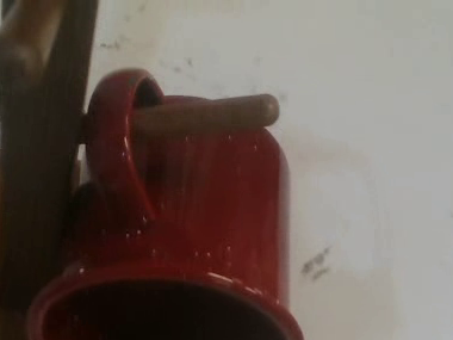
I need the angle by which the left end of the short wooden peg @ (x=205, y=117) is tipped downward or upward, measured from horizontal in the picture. 6° down.
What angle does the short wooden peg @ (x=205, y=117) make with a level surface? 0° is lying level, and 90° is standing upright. 35°.
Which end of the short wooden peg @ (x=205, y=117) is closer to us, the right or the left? Right.
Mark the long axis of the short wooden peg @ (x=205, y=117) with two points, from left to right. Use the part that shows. (x=132, y=125) and (x=278, y=110)
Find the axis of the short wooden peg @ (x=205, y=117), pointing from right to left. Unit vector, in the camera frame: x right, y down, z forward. [-0.94, 0.07, 0.32]
